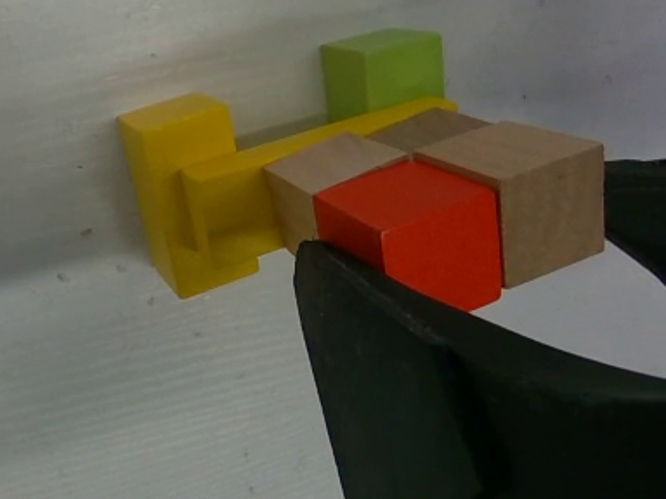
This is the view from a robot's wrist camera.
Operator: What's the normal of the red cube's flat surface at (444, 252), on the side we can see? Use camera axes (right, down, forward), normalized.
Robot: [0.55, 0.36, -0.76]
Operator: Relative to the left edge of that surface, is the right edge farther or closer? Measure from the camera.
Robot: Farther
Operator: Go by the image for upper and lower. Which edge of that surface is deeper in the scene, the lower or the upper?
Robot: The lower edge
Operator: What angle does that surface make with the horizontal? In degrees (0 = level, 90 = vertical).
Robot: 3°
